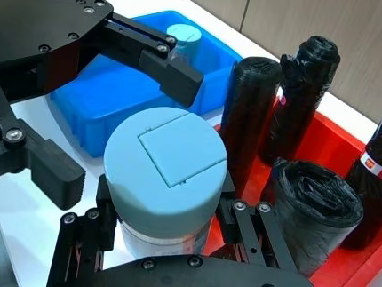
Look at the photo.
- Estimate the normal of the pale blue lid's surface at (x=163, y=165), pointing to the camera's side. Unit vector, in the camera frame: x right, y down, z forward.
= x=0.08, y=-0.52, z=-0.85
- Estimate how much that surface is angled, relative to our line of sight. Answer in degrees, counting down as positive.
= -28
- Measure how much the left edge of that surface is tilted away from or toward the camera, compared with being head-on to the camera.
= toward the camera by 1°
